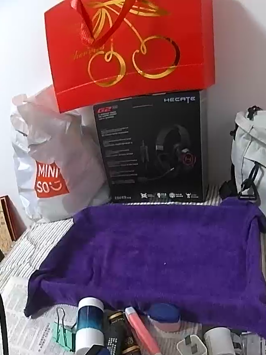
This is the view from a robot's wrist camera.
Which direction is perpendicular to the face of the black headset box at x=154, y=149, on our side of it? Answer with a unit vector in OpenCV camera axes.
[-0.34, 0.42, -0.84]

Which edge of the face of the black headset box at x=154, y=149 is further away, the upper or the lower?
Lower

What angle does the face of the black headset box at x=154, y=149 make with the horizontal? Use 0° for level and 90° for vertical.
89°

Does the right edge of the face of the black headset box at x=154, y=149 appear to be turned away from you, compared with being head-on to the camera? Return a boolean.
False

